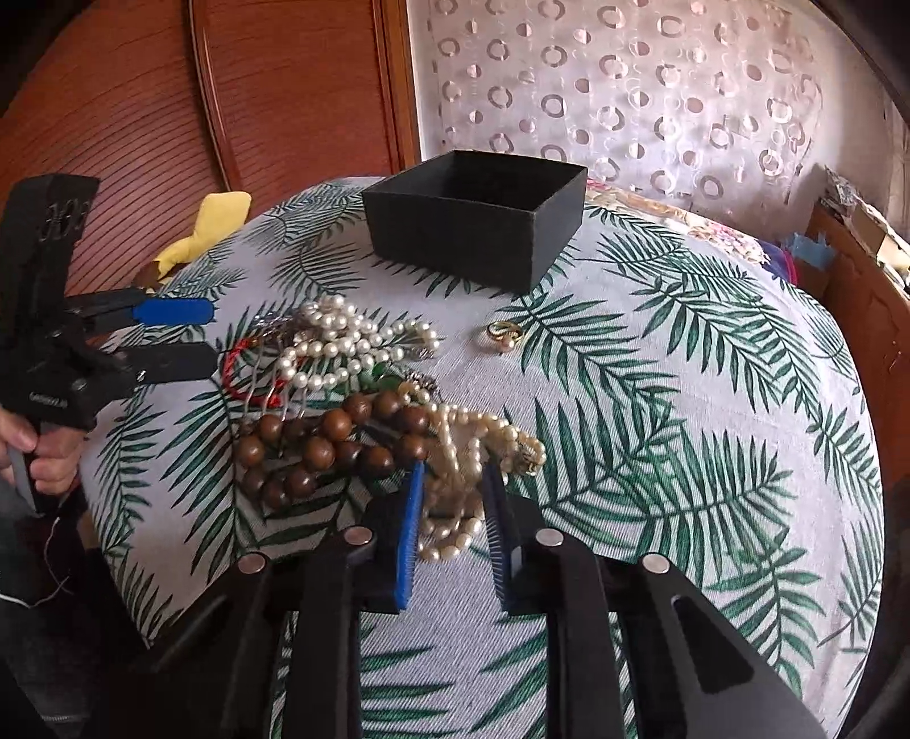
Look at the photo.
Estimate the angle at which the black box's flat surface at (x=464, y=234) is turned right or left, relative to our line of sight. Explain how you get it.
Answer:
Normal (right, down, forward): x=-0.52, y=0.66, z=-0.54
Result: Left by 33 deg.
